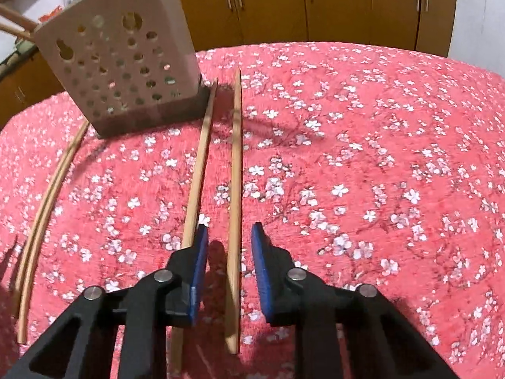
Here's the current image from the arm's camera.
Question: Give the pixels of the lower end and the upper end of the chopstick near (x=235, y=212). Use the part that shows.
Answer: (x=231, y=354) and (x=238, y=69)

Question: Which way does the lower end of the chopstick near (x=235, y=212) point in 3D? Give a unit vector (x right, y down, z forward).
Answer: x=0.02, y=0.83, z=-0.56

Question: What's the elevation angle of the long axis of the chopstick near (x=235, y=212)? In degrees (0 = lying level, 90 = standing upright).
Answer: 0°

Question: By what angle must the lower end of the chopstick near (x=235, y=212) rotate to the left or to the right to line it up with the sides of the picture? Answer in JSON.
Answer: {"turn": "right", "degrees": 2}

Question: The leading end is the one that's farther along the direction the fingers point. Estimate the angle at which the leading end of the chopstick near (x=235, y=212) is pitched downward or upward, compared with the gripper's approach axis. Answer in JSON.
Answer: {"direction": "up", "degrees": 37}

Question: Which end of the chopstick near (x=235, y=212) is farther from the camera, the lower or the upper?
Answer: the upper end

